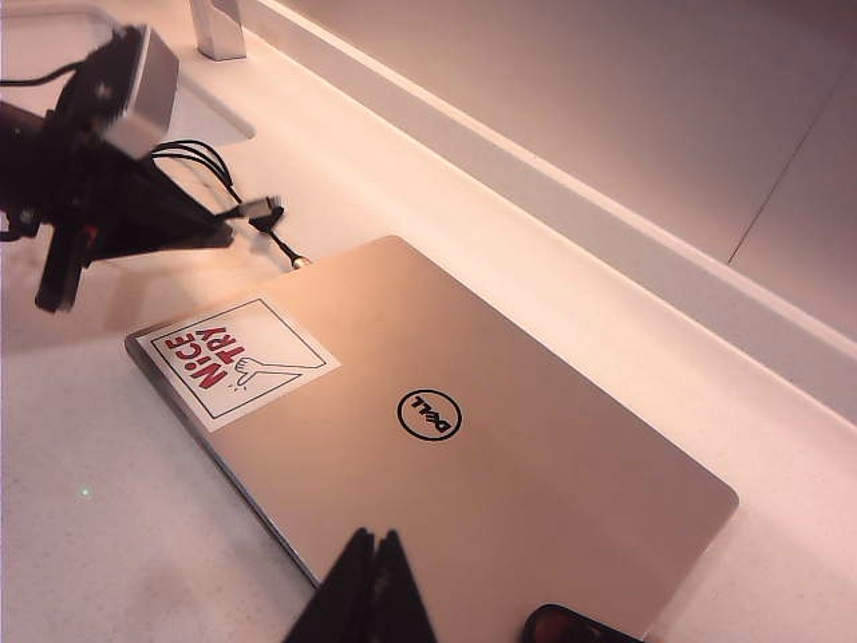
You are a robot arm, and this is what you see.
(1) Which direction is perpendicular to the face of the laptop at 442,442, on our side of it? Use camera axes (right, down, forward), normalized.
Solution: [0.17, -0.73, -0.66]
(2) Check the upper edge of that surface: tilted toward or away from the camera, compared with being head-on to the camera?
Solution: Away.
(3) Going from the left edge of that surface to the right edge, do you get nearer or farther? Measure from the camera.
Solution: Farther.
